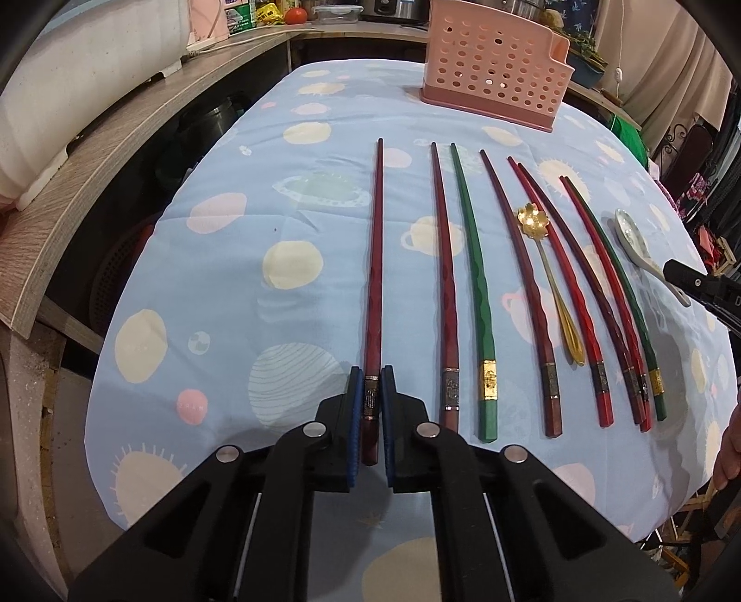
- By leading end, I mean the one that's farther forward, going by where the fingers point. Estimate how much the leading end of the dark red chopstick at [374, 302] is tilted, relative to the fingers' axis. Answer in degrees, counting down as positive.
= -45
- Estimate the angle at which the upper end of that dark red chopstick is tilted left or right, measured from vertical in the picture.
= 2 deg right
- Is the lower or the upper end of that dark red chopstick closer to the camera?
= Lower
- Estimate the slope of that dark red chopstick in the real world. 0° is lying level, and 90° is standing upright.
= 1 deg
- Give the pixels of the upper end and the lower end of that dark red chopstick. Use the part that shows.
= [380, 138] and [368, 465]
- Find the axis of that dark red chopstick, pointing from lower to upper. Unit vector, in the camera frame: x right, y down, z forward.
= x=0.04, y=-0.87, z=0.49
